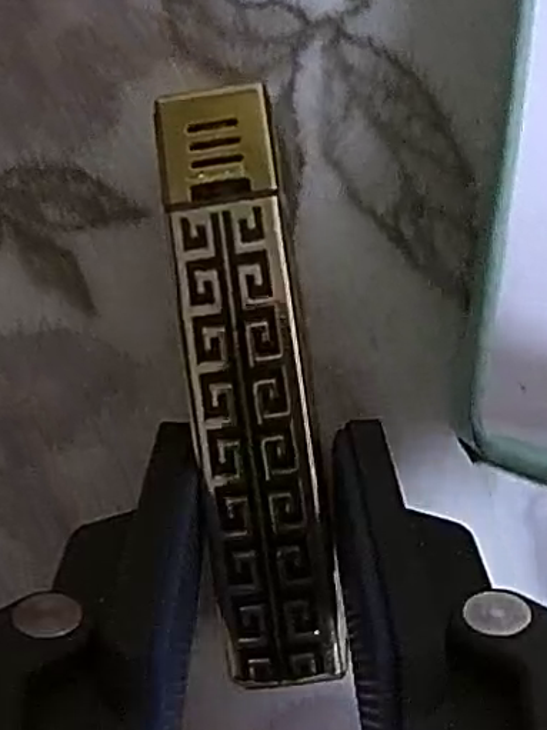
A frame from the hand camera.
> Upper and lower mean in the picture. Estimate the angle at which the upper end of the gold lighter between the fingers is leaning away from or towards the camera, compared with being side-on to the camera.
Towards by 2°
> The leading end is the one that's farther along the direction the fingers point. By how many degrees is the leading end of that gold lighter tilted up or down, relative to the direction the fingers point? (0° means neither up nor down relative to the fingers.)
Up by 66°
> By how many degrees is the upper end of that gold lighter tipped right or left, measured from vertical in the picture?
Left by 8°
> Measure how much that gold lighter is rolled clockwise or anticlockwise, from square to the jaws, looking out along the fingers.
Anticlockwise by 8°
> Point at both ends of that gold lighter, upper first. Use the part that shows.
[211, 89] and [290, 684]
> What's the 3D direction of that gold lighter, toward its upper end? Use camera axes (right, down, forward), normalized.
(-0.13, -0.99, -0.01)
